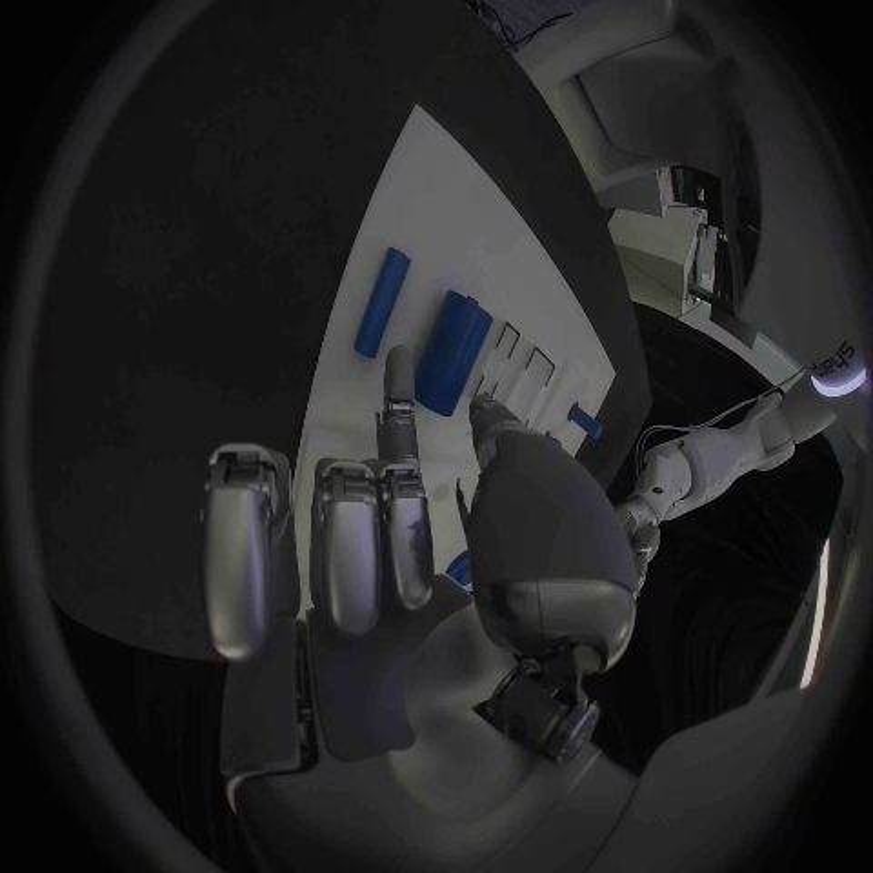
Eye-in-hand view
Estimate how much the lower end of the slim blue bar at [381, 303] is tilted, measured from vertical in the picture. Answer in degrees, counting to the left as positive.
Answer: 21
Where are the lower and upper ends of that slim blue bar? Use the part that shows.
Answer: [362, 354] and [401, 253]
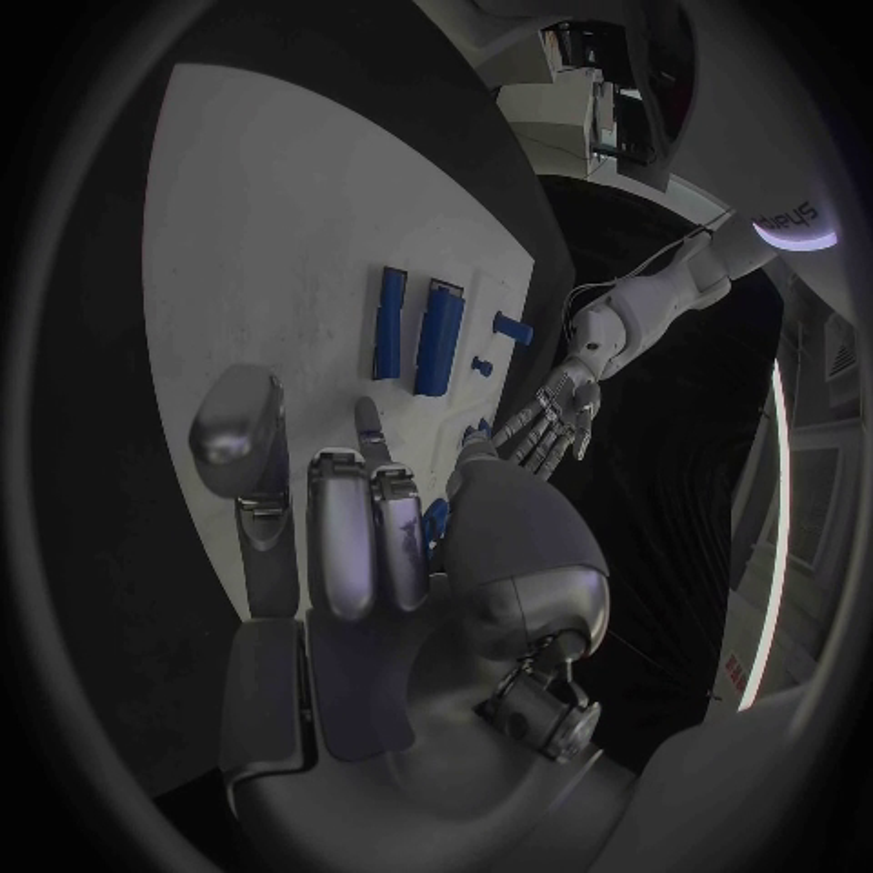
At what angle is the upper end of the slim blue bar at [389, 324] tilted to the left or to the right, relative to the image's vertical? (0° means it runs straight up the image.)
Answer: 5 degrees right
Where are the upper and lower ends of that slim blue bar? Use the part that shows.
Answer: [395, 268] and [385, 380]
